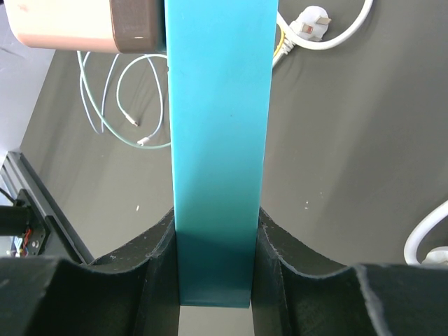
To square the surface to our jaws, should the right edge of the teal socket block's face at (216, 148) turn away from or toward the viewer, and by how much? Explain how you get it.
Normal (right, down, forward): [0.00, 0.35, -0.94]
Line between the fingertips: [1.00, 0.01, 0.01]
Result: turn it away from the viewer by 1 degree
